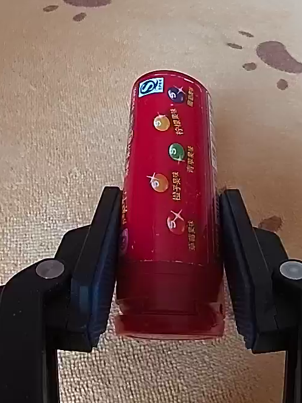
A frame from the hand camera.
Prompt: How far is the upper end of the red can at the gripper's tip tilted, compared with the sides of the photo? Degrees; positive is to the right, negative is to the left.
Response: 1

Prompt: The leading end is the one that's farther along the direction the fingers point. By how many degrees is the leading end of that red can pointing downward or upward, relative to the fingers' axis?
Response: 36° up

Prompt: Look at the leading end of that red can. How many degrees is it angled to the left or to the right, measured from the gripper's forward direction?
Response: 2° right

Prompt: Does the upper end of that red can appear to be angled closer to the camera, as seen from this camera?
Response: no

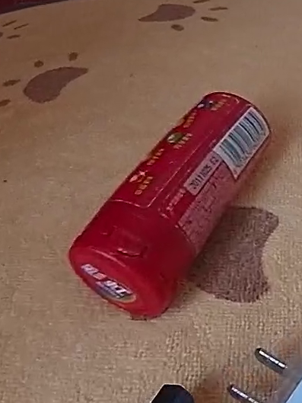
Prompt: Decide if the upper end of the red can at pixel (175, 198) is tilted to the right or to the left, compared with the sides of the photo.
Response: right

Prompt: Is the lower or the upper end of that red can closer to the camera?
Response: lower

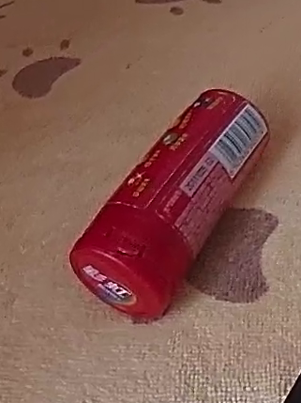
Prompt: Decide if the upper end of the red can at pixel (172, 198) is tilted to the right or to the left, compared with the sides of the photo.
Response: right

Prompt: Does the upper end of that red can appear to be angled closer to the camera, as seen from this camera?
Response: no

